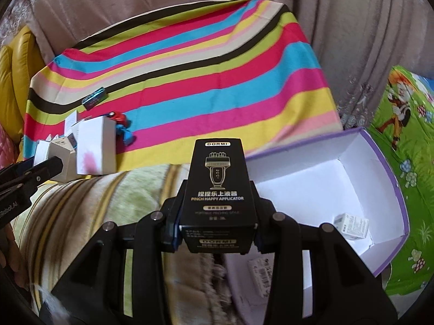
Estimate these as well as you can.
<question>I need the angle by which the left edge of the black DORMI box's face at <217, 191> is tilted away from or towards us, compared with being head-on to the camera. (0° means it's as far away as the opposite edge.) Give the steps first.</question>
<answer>Normal (right, down, forward): [-0.01, -0.77, -0.63]
Result: away from us by 1°</answer>
